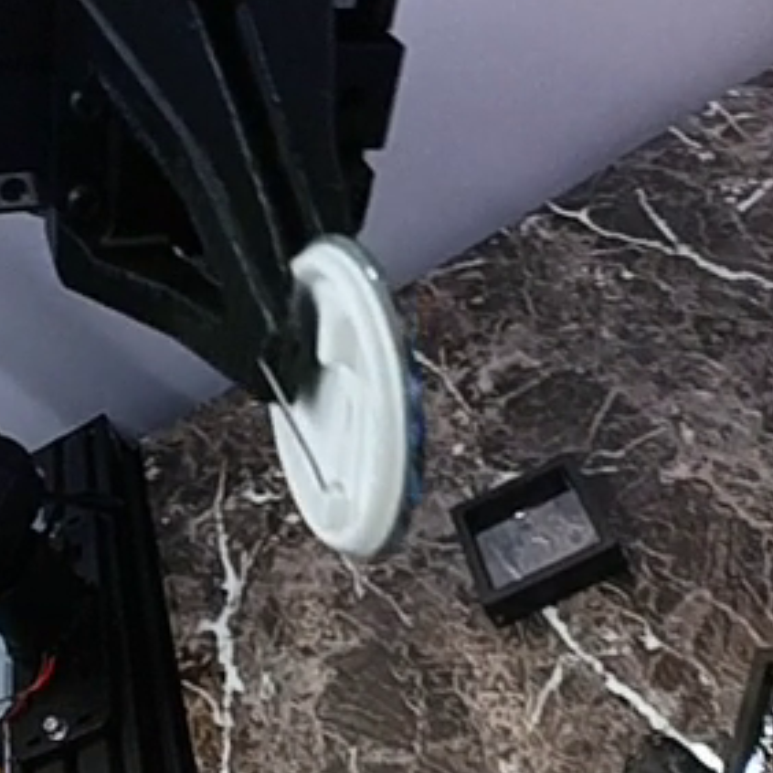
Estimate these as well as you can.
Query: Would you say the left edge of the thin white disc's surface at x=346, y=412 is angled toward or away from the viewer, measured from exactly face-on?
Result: Away
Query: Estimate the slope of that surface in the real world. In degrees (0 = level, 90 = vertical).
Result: 54°
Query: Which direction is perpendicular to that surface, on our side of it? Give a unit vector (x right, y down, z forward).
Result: x=-0.85, y=0.06, z=-0.52
